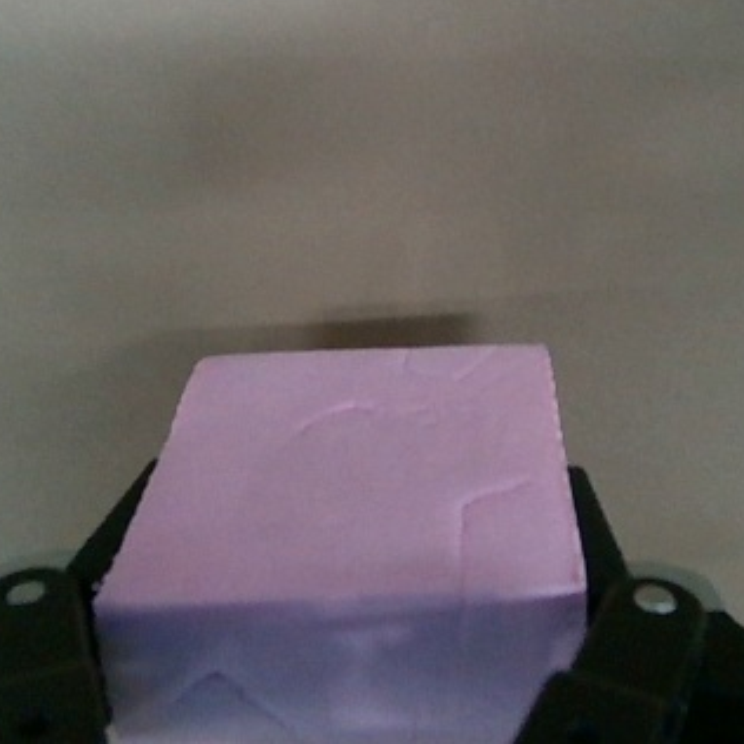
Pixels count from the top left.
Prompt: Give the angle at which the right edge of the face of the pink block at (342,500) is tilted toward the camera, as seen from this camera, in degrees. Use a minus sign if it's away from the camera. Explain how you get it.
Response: Normal (right, down, forward): (-0.07, -0.84, -0.53)
Result: 8

